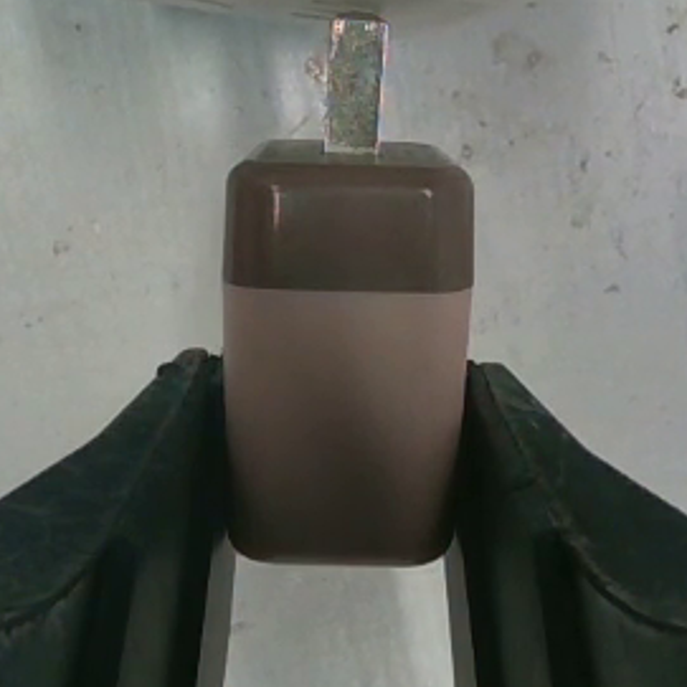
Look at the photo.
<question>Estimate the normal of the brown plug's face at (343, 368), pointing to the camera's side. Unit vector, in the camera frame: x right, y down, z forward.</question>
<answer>(0.04, 0.30, -0.95)</answer>
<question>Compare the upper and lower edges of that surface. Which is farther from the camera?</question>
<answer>Lower.</answer>
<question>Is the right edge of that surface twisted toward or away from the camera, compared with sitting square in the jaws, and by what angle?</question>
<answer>Away by 3 degrees.</answer>
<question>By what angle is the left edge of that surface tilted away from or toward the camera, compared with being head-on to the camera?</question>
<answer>Toward by 2 degrees.</answer>
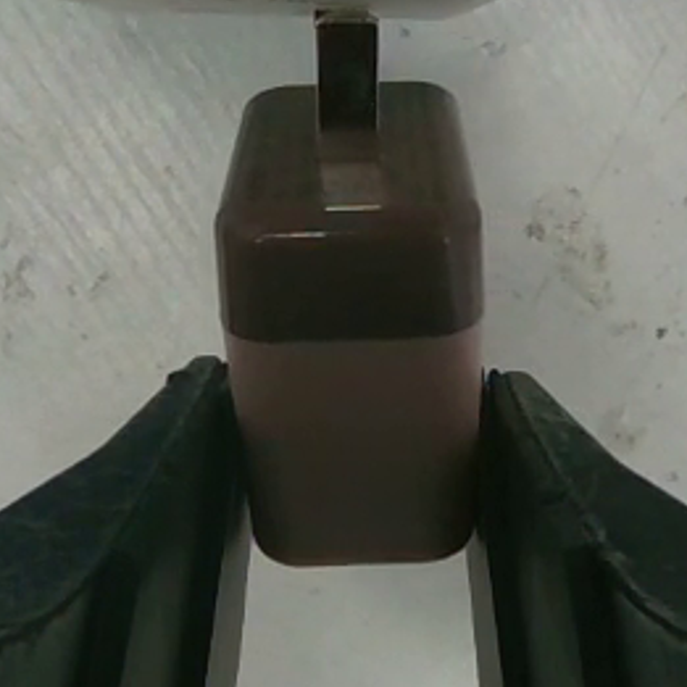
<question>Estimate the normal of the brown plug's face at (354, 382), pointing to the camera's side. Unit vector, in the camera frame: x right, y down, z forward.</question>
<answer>(0.03, 0.43, -0.90)</answer>
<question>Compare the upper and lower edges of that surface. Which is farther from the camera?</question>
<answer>Lower.</answer>
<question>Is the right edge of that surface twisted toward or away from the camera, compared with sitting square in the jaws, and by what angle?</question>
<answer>Away by 3 degrees.</answer>
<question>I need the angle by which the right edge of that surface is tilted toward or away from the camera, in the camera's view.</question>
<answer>Away by 2 degrees.</answer>
